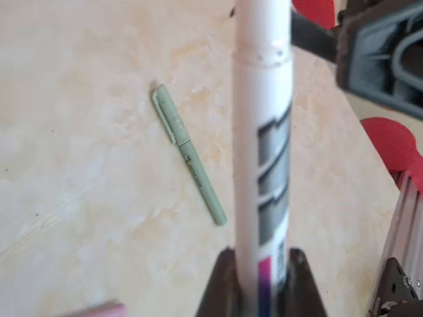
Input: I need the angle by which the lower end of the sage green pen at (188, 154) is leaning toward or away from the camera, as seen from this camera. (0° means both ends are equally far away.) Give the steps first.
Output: Ends: lower (224, 224); upper (155, 87)
Axis, upper to lower (right, down, forward): (0.49, 0.86, 0.12)
Result: away by 5°
